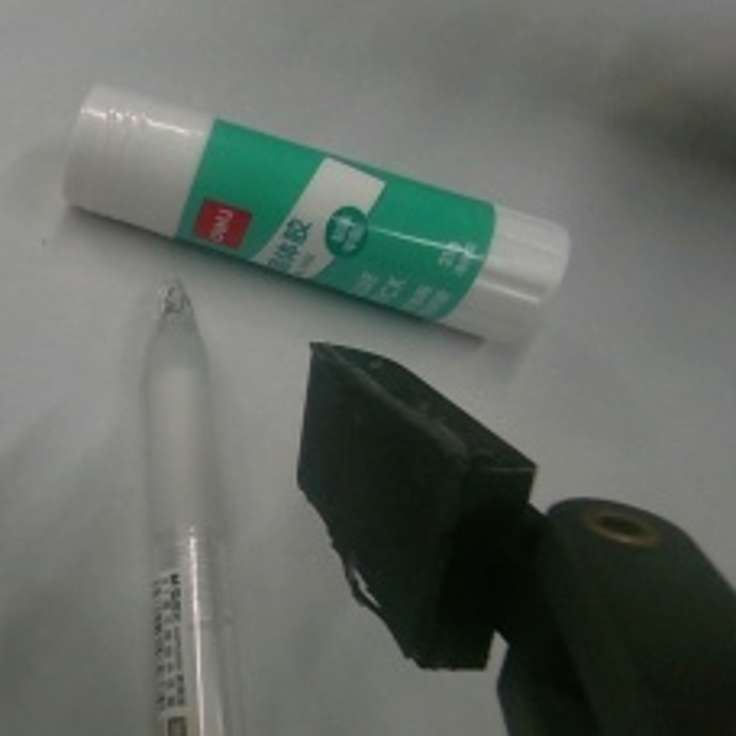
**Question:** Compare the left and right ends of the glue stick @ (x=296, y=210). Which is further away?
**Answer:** Right

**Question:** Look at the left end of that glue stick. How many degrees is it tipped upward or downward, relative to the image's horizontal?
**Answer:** Up by 19 degrees

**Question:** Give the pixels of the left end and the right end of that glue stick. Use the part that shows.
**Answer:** (x=72, y=136) and (x=550, y=296)

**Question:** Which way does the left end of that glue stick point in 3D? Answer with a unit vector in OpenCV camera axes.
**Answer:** [-0.89, -0.34, -0.29]

